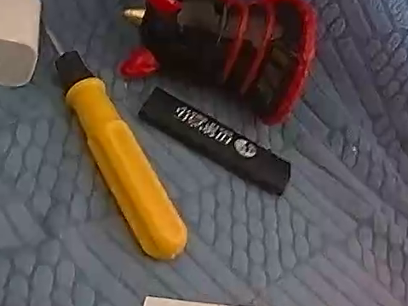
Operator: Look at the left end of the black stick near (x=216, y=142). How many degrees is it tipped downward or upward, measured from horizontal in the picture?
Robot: upward by 31°
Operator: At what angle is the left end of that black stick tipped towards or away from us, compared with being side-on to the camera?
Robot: towards us by 3°
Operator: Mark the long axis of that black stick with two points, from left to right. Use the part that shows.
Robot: (x=144, y=99) and (x=288, y=185)
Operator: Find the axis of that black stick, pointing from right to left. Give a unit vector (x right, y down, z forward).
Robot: (-0.86, -0.51, -0.04)
